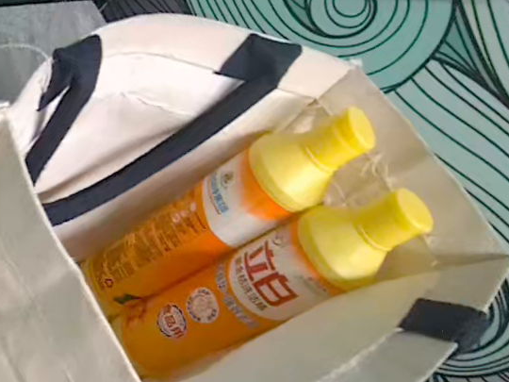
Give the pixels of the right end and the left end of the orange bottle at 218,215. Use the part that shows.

369,119 and 93,294

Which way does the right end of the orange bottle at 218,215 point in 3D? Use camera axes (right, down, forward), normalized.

x=0.77, y=-0.54, z=-0.33

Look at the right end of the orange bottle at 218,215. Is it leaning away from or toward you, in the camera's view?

toward me

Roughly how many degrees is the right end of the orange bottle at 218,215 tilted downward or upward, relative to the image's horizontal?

upward by 32 deg

